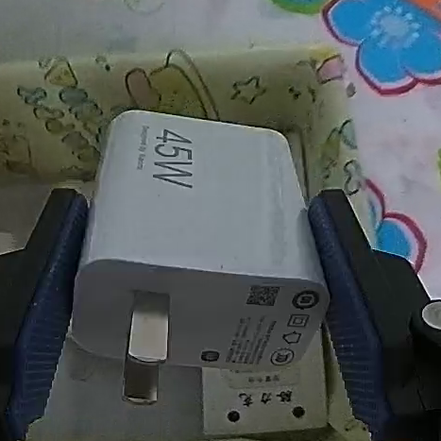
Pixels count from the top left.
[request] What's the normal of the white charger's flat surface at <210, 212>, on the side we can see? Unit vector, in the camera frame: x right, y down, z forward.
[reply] [0.17, -0.72, -0.67]
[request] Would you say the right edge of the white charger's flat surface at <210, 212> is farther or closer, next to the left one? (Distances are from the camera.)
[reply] farther
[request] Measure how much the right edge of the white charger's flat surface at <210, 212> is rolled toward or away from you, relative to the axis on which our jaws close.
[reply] 9° away
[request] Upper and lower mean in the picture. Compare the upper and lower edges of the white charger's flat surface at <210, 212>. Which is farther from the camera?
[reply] upper
